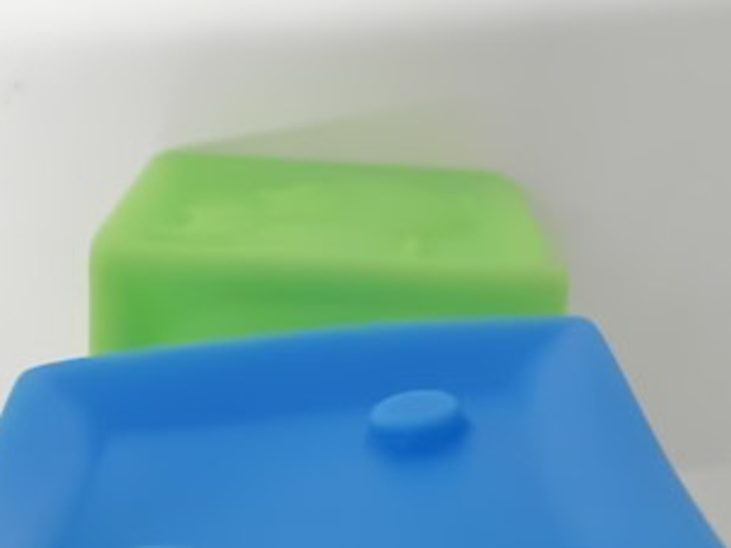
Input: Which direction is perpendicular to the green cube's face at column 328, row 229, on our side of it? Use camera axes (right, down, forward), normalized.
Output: [0.07, -0.95, -0.29]
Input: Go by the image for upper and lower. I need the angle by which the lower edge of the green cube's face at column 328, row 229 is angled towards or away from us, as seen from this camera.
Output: towards by 75 deg
